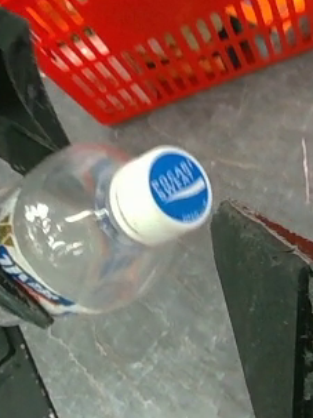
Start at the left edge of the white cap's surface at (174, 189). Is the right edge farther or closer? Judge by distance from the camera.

Farther.

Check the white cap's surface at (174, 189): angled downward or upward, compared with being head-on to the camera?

Up.

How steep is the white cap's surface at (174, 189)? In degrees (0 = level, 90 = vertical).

55 deg.

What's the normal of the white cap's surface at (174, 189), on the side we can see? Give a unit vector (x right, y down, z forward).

(0.54, -0.28, -0.79)

